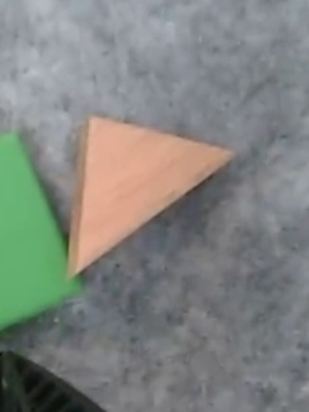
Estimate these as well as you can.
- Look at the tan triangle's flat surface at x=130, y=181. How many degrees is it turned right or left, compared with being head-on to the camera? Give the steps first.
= Normal (right, down, forward): (0.38, -0.12, -0.92)
Result: Right by 20°
